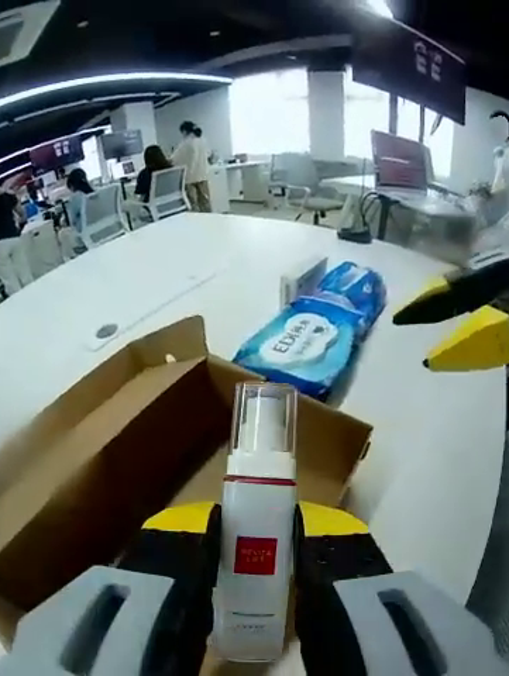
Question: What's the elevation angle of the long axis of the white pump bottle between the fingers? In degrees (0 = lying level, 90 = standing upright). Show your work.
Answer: Ends: upper column 265, row 382; lower column 250, row 662
Axis, lower to upper (right, down, forward): [0.05, -0.87, 0.48]
Up: [-0.05, -0.80, -0.60]
Result: 24°

